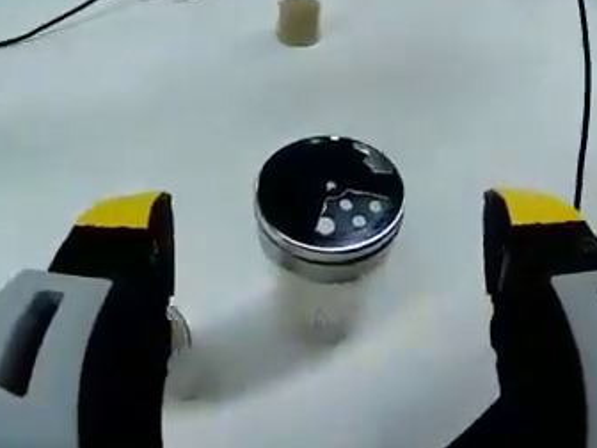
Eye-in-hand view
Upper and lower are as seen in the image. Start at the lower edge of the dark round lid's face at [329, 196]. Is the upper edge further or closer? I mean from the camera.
further
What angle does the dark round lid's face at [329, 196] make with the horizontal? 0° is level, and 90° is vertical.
1 degree
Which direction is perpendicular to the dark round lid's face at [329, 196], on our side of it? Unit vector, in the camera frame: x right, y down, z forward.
(0.02, -0.50, -0.86)
